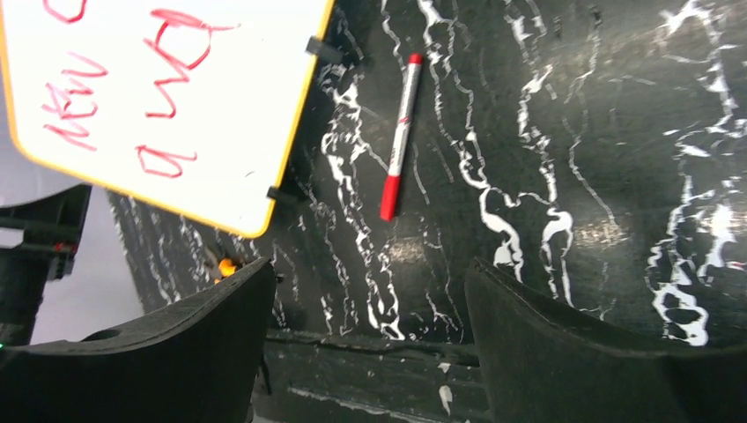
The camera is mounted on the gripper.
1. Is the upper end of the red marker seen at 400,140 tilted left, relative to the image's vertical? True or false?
false
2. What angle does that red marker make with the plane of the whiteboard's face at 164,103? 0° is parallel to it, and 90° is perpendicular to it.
13 degrees
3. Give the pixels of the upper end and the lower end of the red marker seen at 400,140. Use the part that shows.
416,53 and 385,220
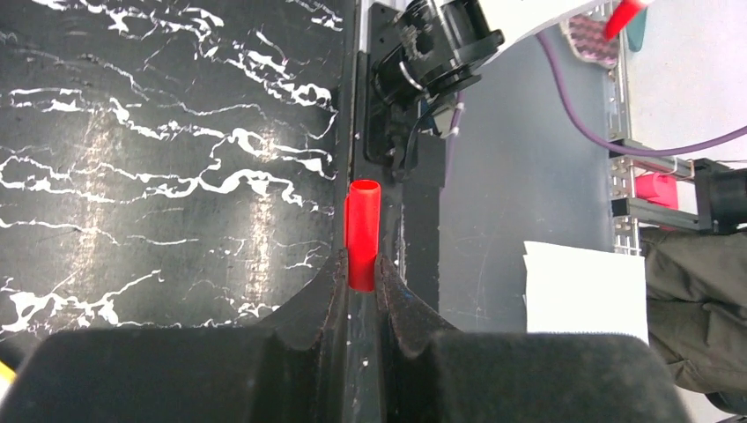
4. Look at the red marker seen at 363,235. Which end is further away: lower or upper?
lower
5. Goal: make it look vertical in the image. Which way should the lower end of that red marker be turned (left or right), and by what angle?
turn it right by 2 degrees
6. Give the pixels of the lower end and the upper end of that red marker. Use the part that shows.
360,291 and 365,180
